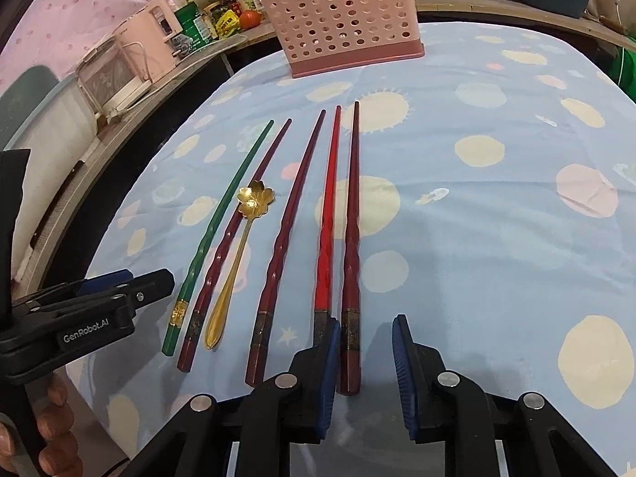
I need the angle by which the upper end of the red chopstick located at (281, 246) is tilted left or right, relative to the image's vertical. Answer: 14 degrees right
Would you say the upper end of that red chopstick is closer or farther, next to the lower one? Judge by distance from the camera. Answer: farther
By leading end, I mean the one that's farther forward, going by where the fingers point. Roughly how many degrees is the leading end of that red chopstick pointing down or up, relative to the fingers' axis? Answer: 44 degrees up
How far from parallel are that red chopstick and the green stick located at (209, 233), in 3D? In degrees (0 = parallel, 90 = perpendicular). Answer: 4 degrees
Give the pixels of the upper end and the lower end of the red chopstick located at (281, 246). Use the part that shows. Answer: (324, 109) and (253, 387)
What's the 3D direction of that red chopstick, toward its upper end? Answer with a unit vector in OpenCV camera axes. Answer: x=0.15, y=-0.82, z=0.55
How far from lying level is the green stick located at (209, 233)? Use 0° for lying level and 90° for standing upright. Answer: 0 degrees
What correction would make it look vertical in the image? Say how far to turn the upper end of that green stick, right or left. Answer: turn it 24 degrees left
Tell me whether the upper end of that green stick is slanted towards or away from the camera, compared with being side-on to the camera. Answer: away
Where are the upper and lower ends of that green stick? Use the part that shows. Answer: (273, 120) and (166, 355)
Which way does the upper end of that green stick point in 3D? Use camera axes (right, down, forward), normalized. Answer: x=0.22, y=-0.83, z=0.52
